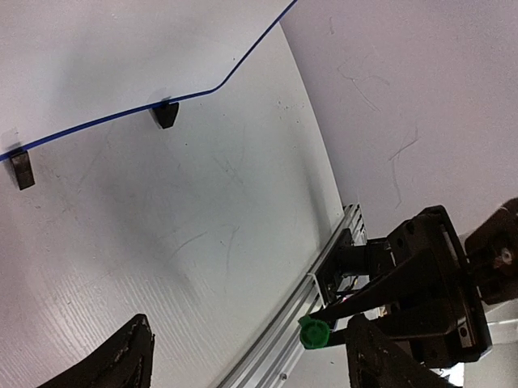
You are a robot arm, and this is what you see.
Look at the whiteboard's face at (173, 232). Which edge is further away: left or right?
right
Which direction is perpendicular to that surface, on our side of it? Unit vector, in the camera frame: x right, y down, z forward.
[0.79, -0.16, -0.59]
